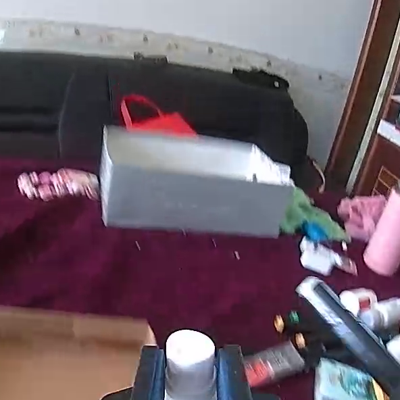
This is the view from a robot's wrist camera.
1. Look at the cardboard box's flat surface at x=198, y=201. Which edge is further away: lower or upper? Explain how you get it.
Normal (right, down, forward): (0.24, 0.45, -0.86)
Result: lower
